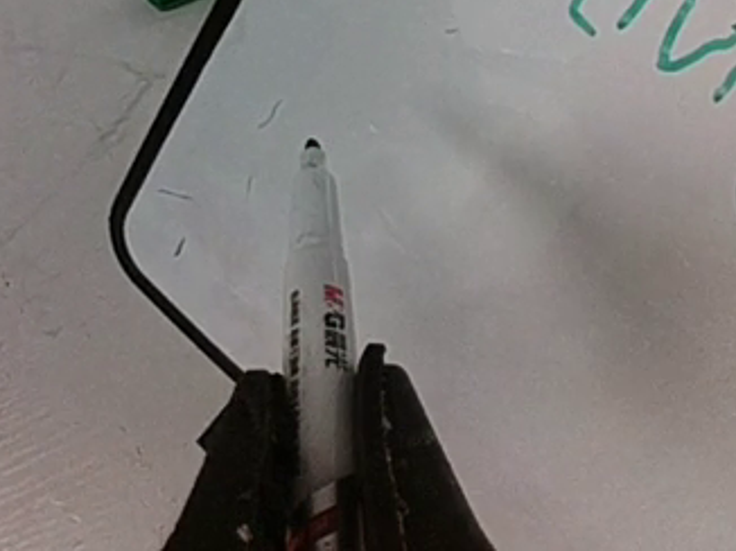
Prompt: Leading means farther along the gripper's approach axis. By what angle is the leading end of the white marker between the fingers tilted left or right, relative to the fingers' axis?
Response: Left by 1°

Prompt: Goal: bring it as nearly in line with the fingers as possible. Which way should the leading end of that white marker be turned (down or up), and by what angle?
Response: Turn it up by 8°

